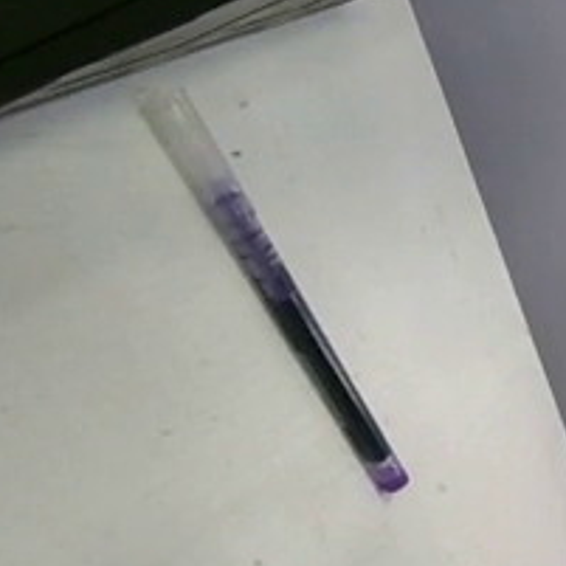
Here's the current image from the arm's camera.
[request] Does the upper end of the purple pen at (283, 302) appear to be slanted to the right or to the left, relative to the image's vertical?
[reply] Left
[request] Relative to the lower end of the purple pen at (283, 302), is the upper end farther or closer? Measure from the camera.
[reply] Closer
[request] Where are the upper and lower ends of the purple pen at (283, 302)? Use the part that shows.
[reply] (156, 88) and (396, 491)
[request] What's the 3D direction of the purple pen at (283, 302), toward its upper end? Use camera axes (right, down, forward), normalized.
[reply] x=-0.47, y=-0.85, z=-0.23
